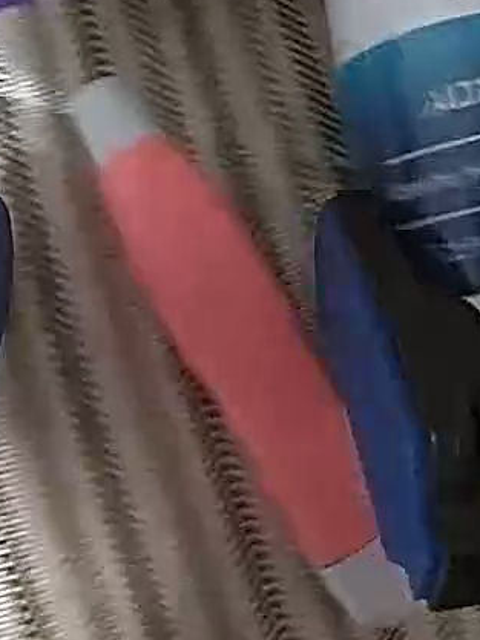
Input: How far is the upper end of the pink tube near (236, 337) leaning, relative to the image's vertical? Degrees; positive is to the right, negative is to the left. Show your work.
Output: Ends: upper (99, 79); lower (378, 587)
Result: -29
